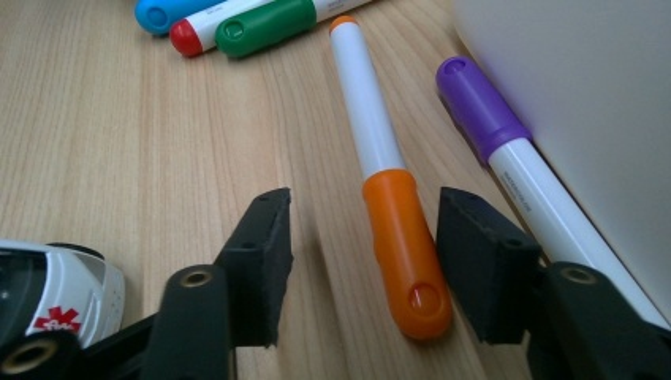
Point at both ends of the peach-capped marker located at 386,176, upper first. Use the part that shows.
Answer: 340,16 and 431,337
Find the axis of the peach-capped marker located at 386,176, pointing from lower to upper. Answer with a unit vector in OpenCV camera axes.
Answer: [-0.16, -0.85, 0.51]
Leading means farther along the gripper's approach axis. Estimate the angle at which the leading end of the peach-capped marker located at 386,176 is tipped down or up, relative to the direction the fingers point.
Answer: 41° up.
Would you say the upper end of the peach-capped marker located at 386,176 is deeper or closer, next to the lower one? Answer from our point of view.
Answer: Deeper.
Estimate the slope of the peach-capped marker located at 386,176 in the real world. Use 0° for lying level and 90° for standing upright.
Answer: 0°.
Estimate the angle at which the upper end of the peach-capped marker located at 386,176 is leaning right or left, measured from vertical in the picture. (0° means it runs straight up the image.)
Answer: 16° left.
